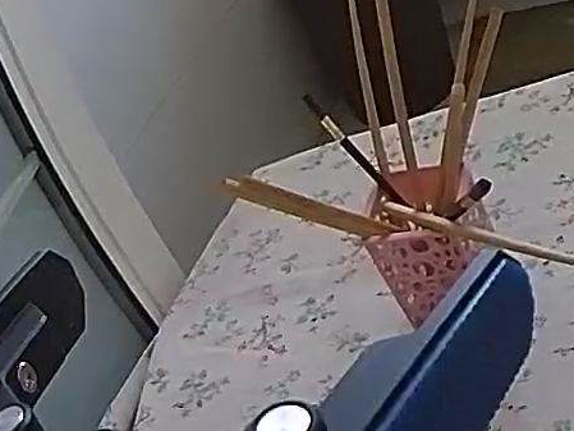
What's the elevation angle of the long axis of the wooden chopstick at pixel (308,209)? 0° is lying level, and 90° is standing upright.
53 degrees
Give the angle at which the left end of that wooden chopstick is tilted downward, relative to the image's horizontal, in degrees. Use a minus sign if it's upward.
-18
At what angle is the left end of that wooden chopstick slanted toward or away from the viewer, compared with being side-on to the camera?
toward the viewer by 36 degrees
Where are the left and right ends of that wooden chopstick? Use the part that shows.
(223,179) and (394,236)
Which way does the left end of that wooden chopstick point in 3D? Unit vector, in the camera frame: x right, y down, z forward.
[-0.80, -0.21, -0.56]
